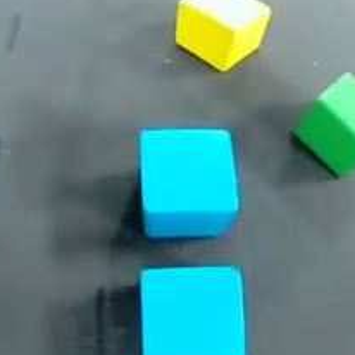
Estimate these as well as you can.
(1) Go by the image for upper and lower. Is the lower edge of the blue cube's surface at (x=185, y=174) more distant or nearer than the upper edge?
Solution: nearer
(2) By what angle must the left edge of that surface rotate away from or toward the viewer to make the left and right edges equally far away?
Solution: turn it 7° away from the viewer
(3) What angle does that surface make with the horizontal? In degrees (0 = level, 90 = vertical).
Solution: 1°
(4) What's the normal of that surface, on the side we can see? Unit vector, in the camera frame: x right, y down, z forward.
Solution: (0.09, -0.41, -0.91)
